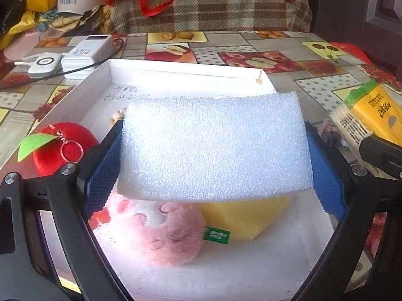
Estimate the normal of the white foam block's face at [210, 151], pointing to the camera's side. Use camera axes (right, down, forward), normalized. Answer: x=-0.05, y=-0.18, z=-0.98
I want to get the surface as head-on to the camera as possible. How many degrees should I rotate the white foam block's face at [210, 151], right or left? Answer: Turn it 1 deg right.
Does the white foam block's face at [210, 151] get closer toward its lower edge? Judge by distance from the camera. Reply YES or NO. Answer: YES
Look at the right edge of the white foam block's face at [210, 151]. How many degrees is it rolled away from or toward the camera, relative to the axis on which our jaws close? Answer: 1 deg toward.
